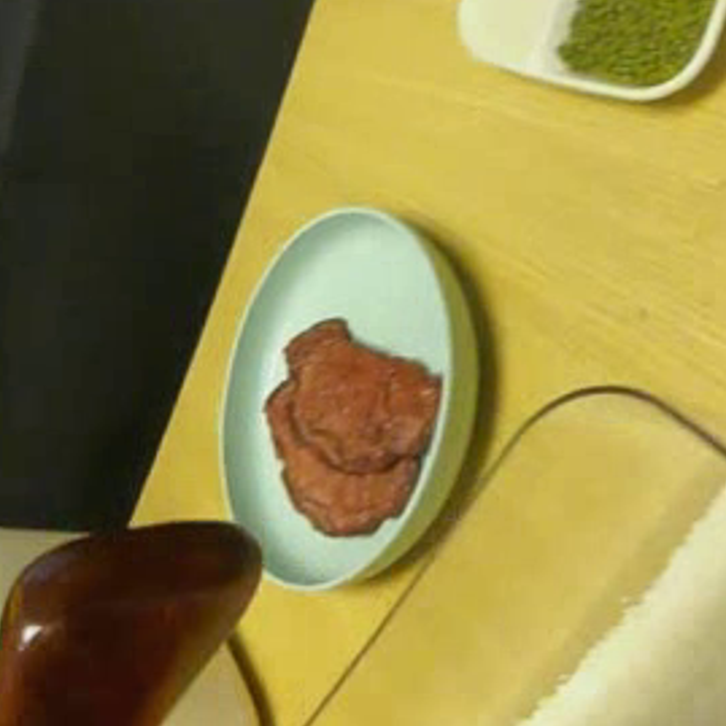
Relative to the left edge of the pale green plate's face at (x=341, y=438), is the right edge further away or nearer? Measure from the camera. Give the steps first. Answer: Normal (right, down, forward): (-0.80, -0.13, -0.59)
Result: nearer
